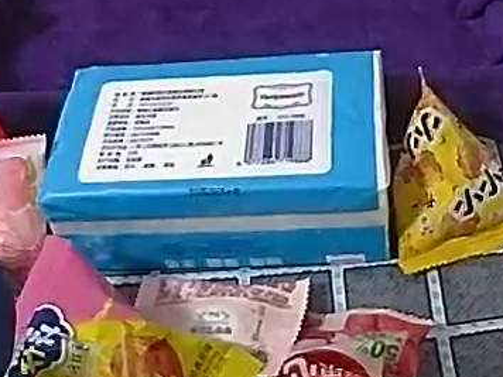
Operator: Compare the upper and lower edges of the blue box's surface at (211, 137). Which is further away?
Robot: upper
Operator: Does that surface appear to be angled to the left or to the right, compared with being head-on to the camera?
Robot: left
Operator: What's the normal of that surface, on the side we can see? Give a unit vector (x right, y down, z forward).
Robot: x=-0.17, y=-0.62, z=-0.76
